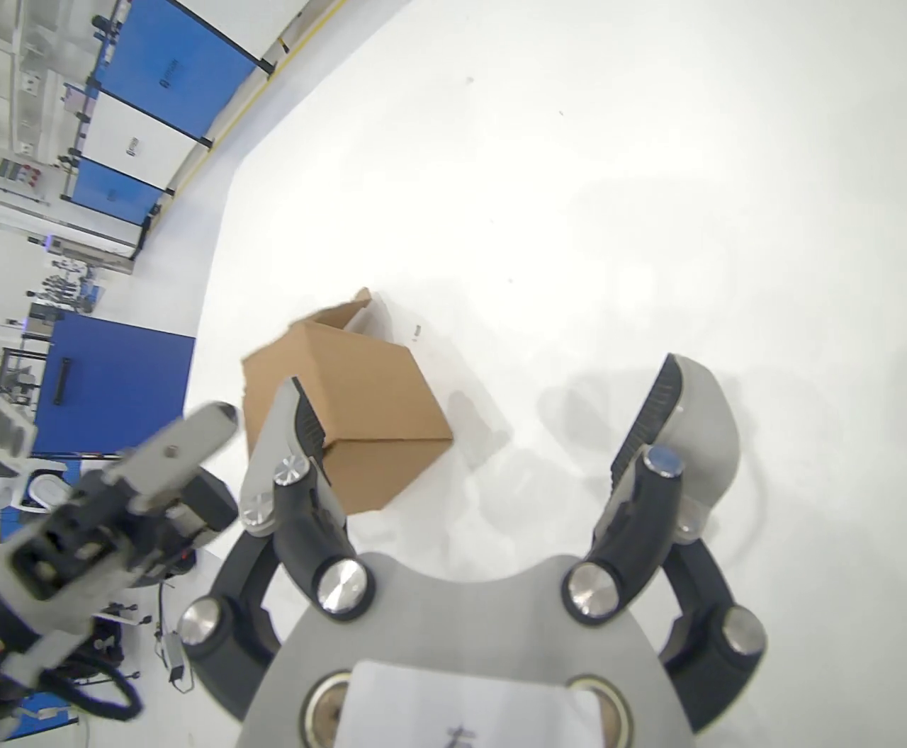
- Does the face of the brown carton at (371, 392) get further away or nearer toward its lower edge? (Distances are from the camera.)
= nearer
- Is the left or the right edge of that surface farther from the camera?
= the right edge
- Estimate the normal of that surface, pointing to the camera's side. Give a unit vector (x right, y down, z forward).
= x=0.65, y=-0.65, z=-0.38
